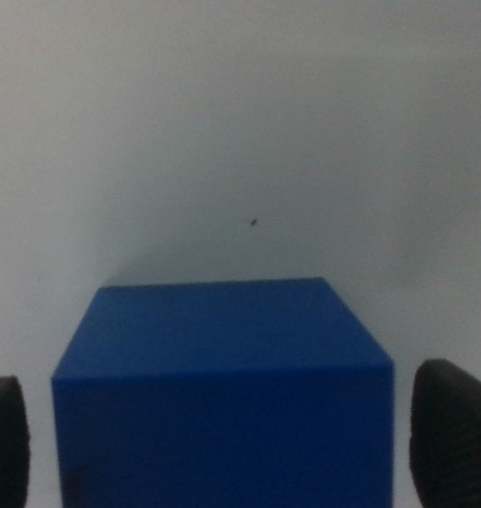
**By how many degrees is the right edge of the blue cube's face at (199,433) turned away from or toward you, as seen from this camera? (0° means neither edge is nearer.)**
3 deg away from me.

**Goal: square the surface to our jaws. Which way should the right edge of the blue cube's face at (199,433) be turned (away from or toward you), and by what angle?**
Turn it 4 deg toward me.

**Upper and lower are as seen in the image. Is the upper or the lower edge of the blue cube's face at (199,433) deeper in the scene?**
The lower edge.

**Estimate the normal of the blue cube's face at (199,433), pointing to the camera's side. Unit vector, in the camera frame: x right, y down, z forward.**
x=0.12, y=0.10, z=-0.99

